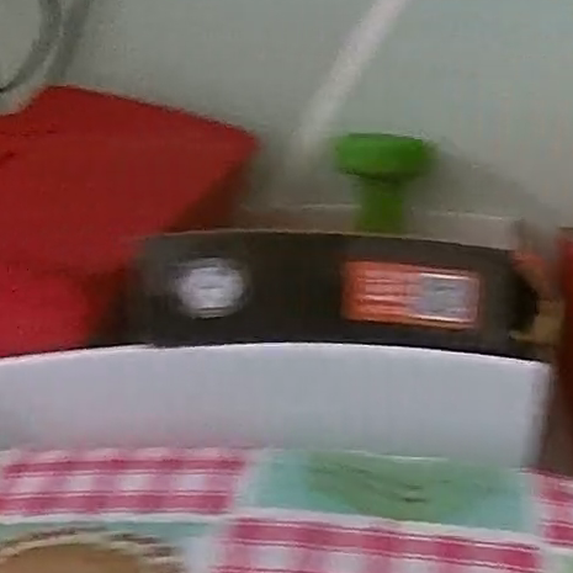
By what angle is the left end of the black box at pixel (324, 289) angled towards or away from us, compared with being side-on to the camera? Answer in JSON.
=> {"direction": "away", "degrees": 1}
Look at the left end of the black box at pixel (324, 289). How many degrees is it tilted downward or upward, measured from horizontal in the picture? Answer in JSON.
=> {"direction": "up", "degrees": 2}
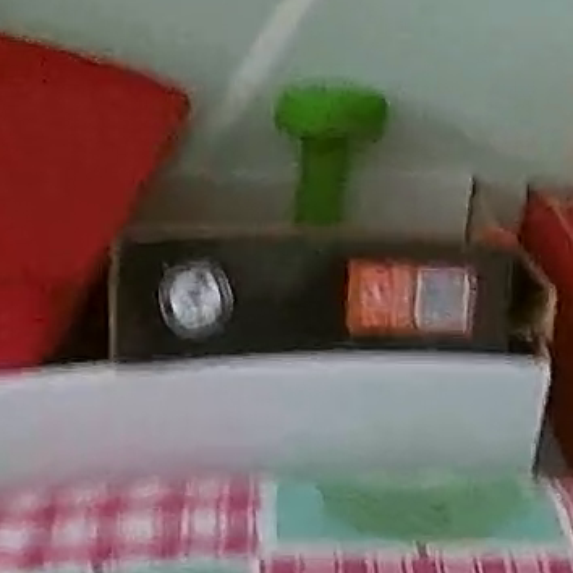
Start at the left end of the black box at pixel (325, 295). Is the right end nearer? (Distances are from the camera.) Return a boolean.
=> false
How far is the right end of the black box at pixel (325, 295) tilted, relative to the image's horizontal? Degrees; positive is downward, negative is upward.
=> 0
